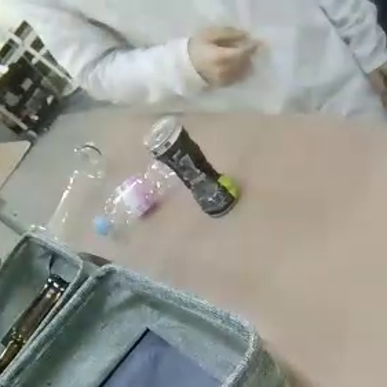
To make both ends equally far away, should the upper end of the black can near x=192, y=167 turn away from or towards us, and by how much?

Turn it 31 degrees away from us

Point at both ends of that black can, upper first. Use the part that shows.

x=153, y=125 and x=228, y=211

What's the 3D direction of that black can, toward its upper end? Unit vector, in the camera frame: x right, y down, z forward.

(-0.56, -0.63, -0.54)

